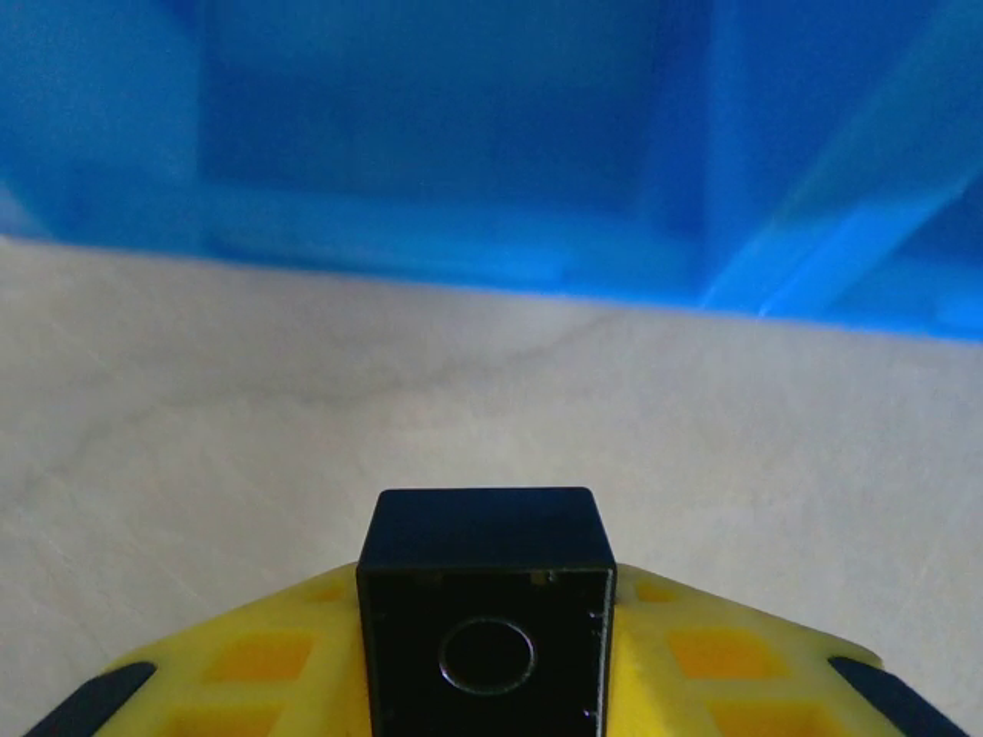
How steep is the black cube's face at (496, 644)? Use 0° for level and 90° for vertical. 10°
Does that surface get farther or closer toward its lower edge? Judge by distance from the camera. Farther
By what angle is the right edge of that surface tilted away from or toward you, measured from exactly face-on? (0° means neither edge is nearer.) 2° away from me
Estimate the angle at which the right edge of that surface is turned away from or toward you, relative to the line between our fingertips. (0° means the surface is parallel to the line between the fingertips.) 0°
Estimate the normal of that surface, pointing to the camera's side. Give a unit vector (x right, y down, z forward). (0.02, 0.32, -0.95)
